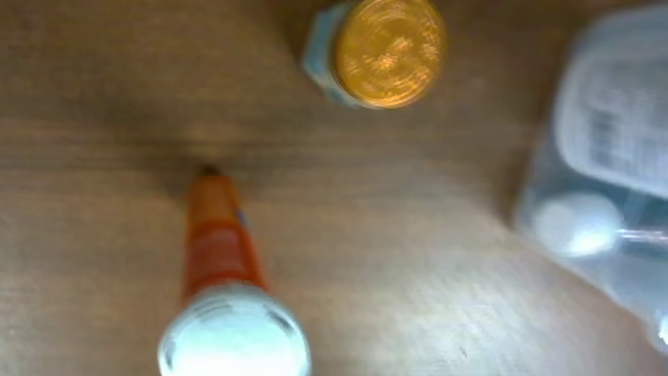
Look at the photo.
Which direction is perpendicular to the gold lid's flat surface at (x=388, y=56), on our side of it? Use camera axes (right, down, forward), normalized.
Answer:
[0.22, 0.27, -0.94]
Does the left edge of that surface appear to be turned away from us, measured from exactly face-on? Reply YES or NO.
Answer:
NO
